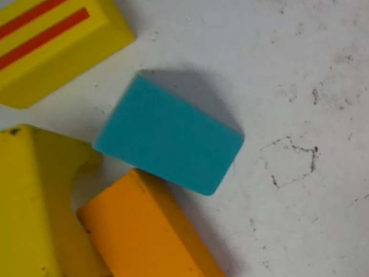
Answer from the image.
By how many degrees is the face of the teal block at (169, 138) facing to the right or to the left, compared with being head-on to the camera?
3° right
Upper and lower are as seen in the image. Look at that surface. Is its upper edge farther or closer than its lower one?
closer
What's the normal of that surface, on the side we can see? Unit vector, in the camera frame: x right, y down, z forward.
(0.08, 0.14, -0.99)
